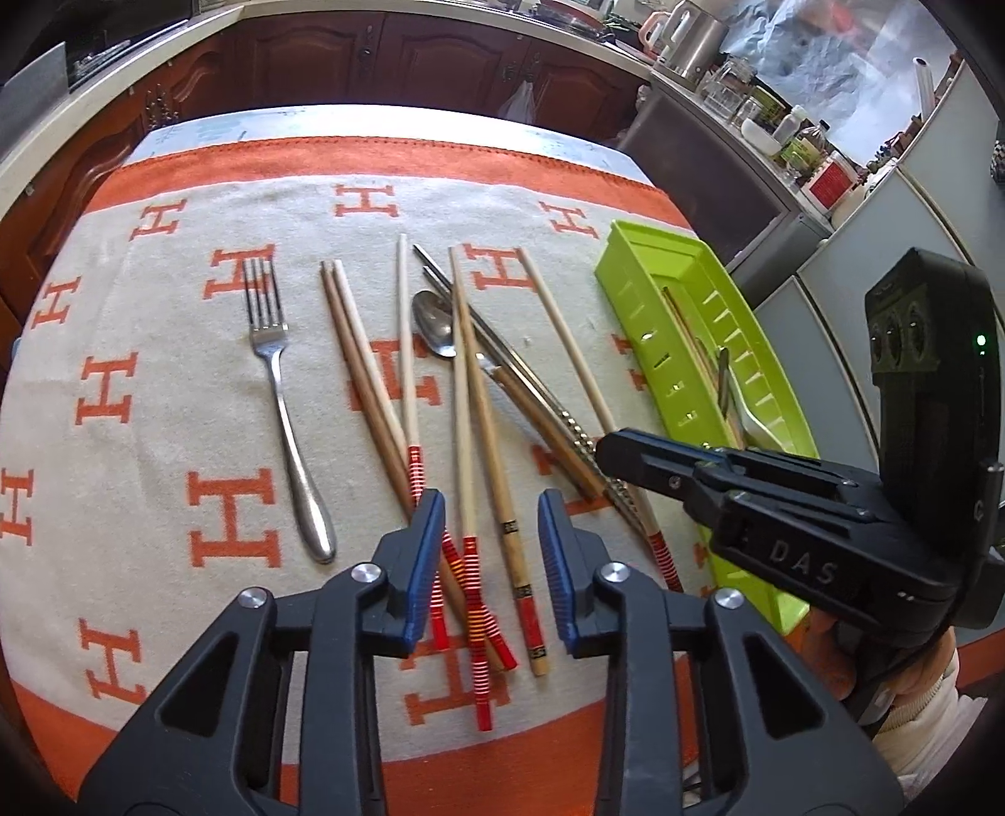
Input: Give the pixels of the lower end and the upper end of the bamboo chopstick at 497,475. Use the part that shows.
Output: 541,675 and 454,271
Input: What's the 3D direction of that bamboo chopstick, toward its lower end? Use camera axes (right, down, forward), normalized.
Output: x=0.21, y=0.91, z=-0.37
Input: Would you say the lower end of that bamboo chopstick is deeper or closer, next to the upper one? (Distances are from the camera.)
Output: Closer.
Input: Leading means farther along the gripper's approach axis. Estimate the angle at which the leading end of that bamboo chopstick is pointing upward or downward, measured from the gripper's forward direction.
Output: 50° upward.
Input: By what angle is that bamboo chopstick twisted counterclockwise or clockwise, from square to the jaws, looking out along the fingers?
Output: 15° counterclockwise.
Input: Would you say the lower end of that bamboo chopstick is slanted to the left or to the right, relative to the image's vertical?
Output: To the right.
